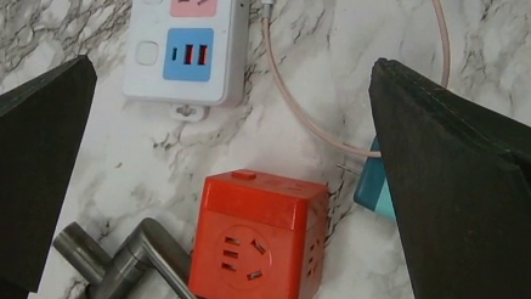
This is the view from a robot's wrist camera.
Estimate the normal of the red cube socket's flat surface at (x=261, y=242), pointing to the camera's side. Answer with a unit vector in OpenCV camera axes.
(-0.32, 0.06, -0.94)
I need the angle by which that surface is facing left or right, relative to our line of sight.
Left by 20°.
